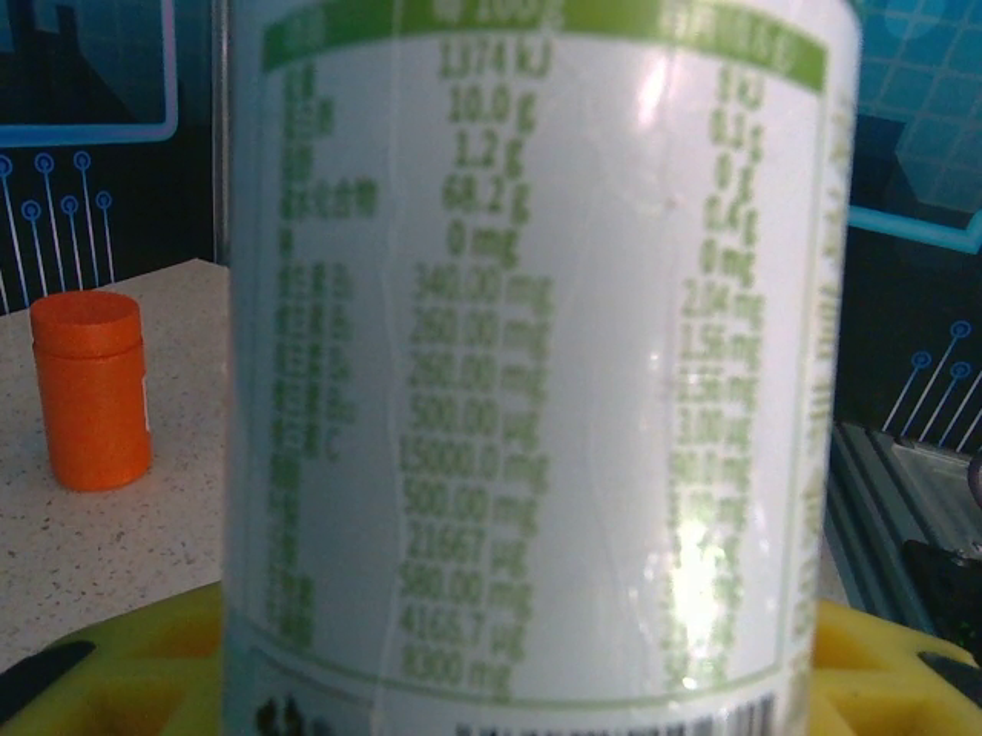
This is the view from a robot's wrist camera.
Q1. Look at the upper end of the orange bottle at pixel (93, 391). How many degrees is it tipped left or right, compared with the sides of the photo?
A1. left by 6 degrees

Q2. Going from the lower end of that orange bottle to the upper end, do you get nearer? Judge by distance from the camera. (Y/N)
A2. Y

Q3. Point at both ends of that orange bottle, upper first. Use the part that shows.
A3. (83, 290) and (103, 491)

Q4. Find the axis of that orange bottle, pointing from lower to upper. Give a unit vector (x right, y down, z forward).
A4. (0.18, -0.90, -0.40)

